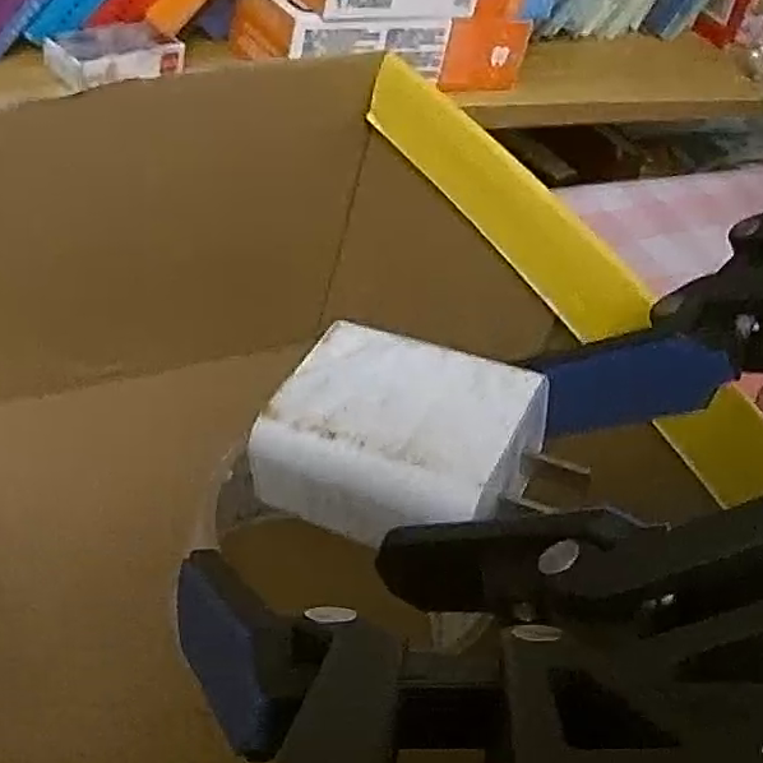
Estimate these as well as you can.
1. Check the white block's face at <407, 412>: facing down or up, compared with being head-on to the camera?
Up
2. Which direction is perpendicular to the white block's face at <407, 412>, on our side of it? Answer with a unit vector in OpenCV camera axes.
x=-0.03, y=-0.74, z=-0.67
